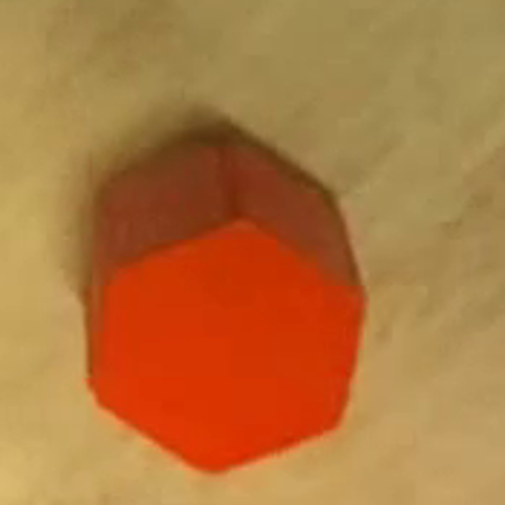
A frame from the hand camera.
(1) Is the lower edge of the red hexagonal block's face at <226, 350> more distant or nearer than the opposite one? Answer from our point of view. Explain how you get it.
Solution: Normal (right, down, forward): (0.09, 0.45, -0.89)
Result: More distant.
